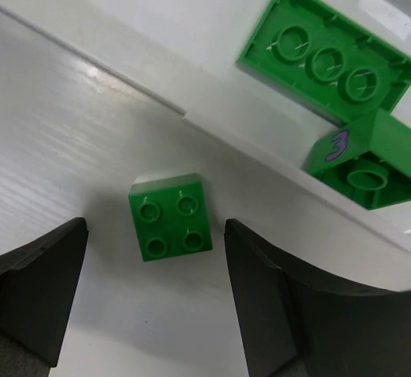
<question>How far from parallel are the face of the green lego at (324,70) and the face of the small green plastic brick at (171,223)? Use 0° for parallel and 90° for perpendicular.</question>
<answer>8°</answer>
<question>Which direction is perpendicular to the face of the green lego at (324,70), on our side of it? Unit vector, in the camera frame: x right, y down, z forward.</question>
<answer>(0.03, 0.26, -0.96)</answer>
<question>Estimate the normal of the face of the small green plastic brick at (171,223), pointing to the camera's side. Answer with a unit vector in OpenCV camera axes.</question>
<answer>(0.15, 0.19, -0.97)</answer>
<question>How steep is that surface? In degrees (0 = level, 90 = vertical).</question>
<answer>4°</answer>
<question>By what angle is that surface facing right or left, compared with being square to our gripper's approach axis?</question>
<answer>right by 3°</answer>
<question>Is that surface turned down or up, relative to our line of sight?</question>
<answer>down</answer>
